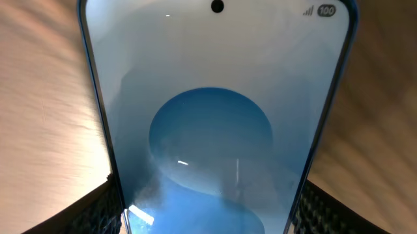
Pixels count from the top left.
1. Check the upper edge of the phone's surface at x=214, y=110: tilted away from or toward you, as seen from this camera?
toward me
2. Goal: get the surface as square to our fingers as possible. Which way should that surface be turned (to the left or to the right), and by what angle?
0°
